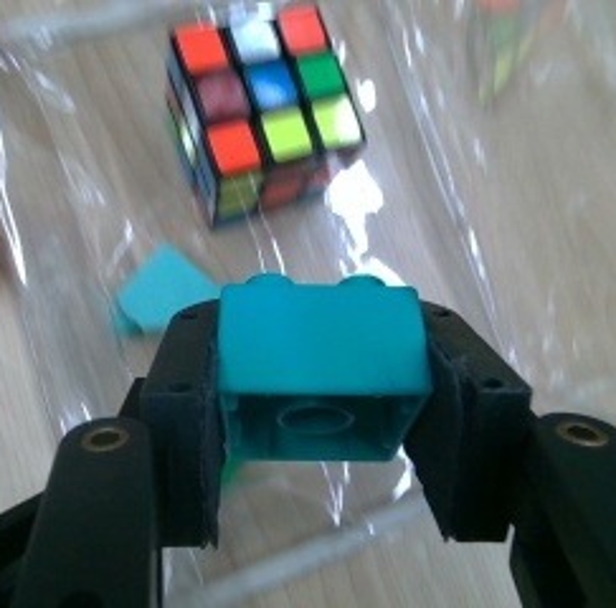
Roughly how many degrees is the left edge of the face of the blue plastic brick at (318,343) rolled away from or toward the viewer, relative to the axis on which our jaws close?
away by 4°
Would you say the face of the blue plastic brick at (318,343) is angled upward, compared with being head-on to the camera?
yes
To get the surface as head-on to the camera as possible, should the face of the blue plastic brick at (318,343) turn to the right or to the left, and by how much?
turn it left by 2°
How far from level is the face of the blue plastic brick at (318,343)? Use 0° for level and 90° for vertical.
29°
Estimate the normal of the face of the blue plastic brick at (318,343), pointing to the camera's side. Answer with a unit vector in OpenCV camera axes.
[0.01, -0.57, -0.82]
